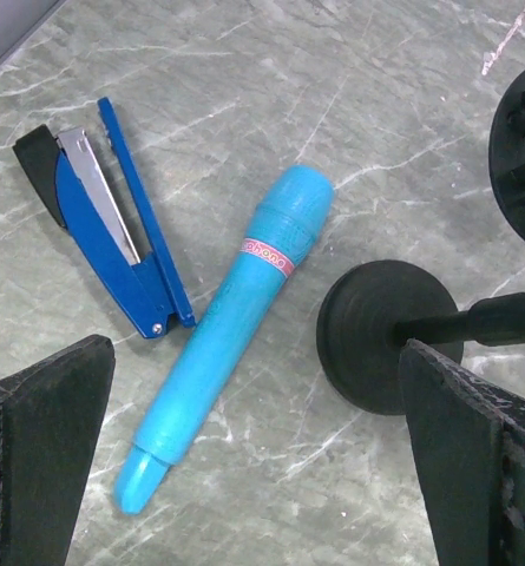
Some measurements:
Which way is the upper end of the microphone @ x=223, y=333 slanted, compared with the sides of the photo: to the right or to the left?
right
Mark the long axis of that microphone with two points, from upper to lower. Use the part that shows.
x=317, y=171 and x=121, y=510
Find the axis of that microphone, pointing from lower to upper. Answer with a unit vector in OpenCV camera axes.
[0.49, -0.85, 0.18]
